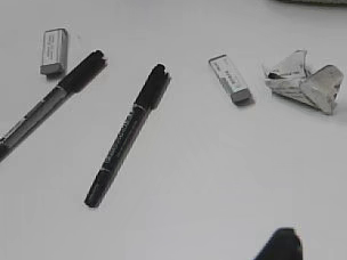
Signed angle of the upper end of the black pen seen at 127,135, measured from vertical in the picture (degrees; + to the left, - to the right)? -29
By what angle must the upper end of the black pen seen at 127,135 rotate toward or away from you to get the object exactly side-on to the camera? turn it toward me by 30 degrees
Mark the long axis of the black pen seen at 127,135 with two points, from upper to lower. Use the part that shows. 165,66 and 88,206
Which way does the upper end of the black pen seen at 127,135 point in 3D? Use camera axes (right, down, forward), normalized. x=0.36, y=-0.77, z=0.53
